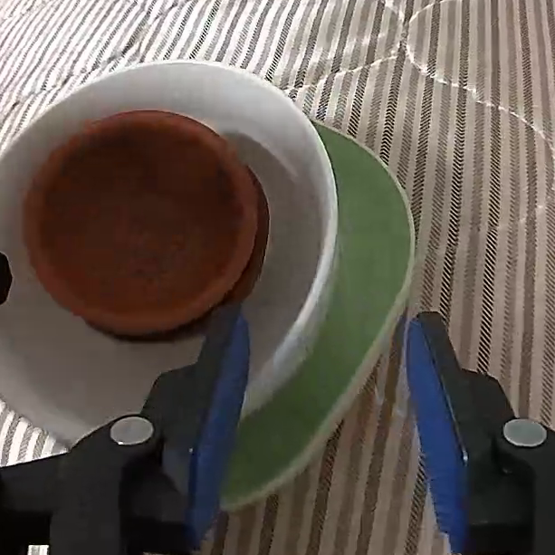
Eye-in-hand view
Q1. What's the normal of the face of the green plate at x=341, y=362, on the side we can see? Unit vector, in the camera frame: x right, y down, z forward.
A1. [-0.20, -0.37, -0.91]

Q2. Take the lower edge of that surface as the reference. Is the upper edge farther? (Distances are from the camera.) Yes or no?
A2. yes

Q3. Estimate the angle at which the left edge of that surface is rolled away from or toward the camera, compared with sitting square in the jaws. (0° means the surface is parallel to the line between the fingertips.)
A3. 7° away

